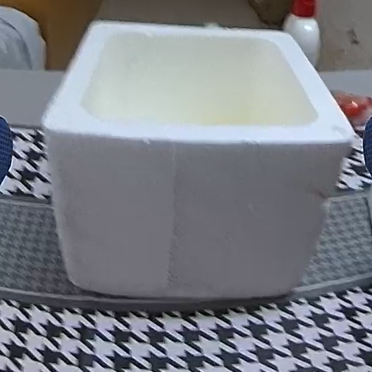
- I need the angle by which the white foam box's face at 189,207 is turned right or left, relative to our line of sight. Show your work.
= Normal (right, down, forward): (0.03, 0.67, -0.74)
Result: Right by 3°
